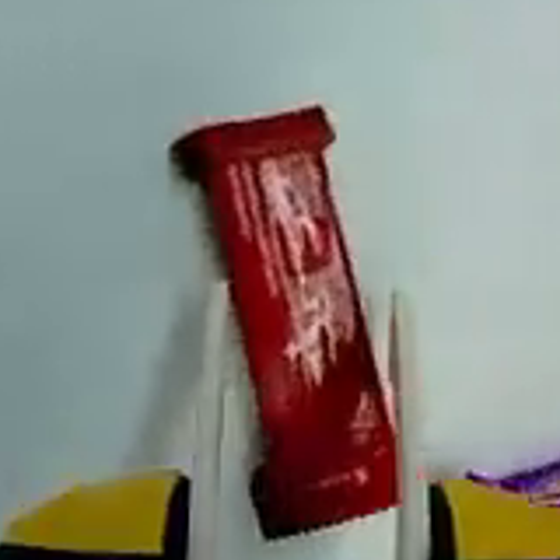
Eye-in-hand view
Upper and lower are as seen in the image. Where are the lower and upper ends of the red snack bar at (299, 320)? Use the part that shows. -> (345, 521) and (254, 117)
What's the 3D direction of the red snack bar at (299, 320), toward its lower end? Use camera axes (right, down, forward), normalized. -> x=0.22, y=0.98, z=-0.05
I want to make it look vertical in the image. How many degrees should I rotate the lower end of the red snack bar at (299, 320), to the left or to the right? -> Turn it to the left by 13 degrees
